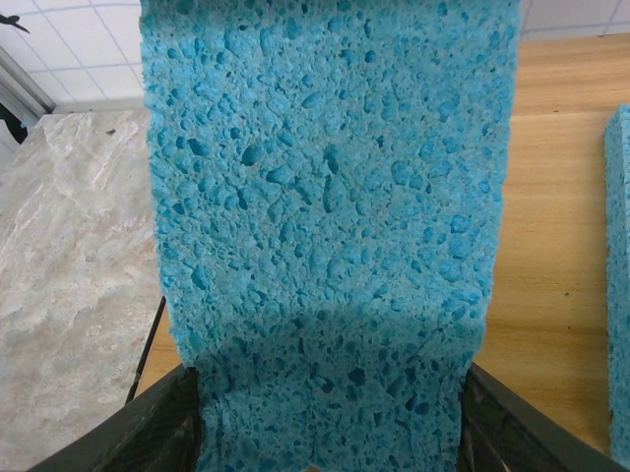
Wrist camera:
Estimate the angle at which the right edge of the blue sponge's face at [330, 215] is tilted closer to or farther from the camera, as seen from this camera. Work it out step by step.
Normal (right, down, forward): [-0.06, 0.18, -0.98]
Result: 1 deg closer to the camera
